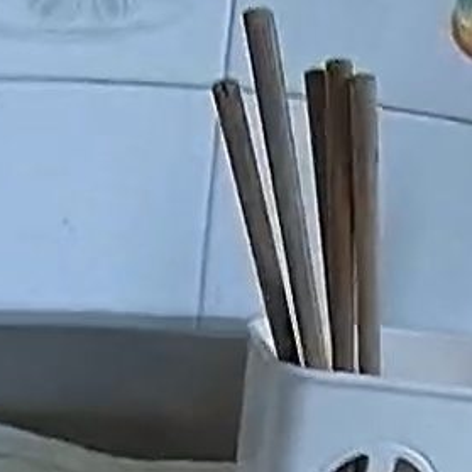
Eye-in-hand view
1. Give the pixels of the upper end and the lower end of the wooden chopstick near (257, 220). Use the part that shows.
(224, 78) and (290, 363)
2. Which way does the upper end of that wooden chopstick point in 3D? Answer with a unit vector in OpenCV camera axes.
x=-0.21, y=-0.86, z=-0.46
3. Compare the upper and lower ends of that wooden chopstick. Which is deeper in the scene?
The lower end
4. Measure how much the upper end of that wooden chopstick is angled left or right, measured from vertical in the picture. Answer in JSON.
{"direction": "left", "degrees": 13}
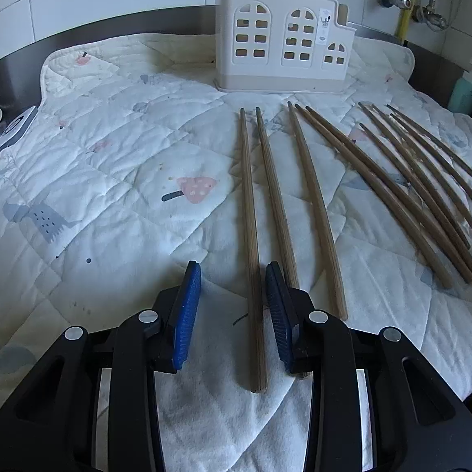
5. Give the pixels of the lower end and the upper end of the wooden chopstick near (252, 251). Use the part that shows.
(259, 392) and (241, 108)
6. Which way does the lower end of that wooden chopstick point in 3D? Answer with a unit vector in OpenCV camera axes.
x=0.01, y=0.80, z=-0.59
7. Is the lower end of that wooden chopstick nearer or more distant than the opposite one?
Nearer
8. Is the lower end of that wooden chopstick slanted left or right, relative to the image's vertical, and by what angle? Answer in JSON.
{"direction": "right", "degrees": 3}
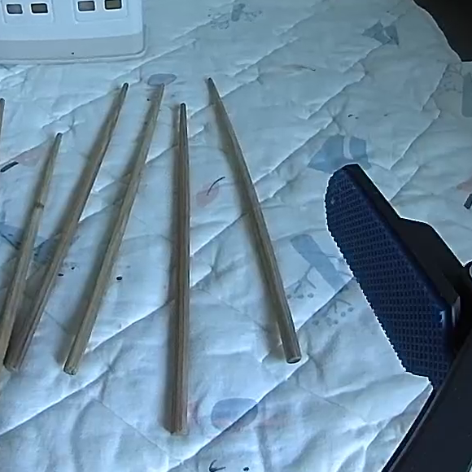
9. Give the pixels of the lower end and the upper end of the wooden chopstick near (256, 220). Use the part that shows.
(295, 362) and (211, 77)
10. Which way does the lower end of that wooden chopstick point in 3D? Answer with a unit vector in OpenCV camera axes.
x=0.21, y=0.79, z=-0.58
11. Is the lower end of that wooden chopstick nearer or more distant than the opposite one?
Nearer
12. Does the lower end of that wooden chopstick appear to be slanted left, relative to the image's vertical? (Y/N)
N
